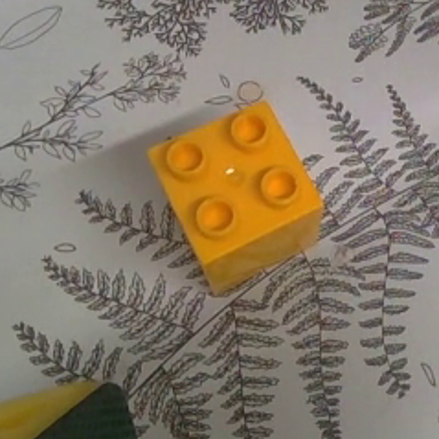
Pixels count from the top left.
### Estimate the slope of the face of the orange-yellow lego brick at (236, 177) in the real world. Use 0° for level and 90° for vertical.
2 degrees

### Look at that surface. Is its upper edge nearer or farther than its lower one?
farther

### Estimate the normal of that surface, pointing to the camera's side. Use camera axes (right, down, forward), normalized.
x=-0.07, y=-0.25, z=-0.96

